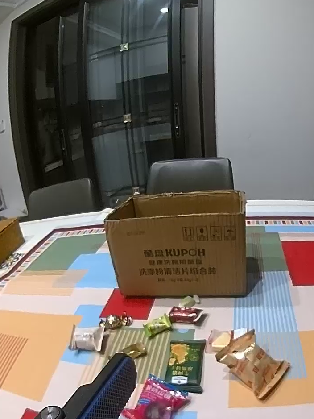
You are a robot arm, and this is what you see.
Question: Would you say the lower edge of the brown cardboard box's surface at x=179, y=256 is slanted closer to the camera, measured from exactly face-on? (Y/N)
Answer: N

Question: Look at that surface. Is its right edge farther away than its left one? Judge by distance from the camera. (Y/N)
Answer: N

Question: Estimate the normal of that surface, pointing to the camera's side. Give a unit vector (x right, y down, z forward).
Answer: x=-0.28, y=0.33, z=-0.90

